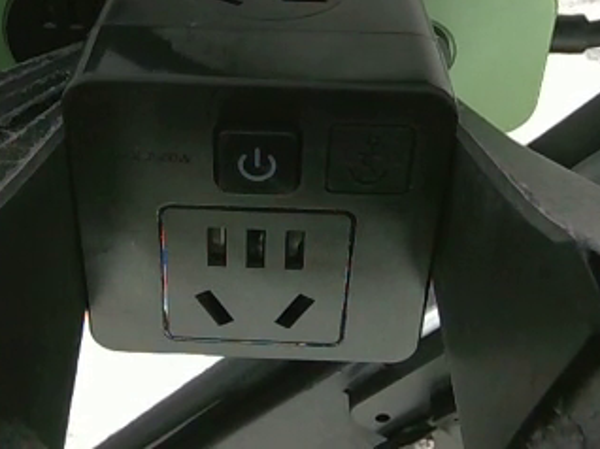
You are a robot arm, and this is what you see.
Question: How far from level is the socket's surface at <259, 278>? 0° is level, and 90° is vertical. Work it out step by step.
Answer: Normal (right, down, forward): x=0.03, y=0.67, z=-0.74
Up: x=0.02, y=0.74, z=-0.67
Result: 6°.

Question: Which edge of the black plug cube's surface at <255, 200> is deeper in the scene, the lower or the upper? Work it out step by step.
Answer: Normal (right, down, forward): x=0.02, y=0.65, z=-0.76
Result: The lower edge.

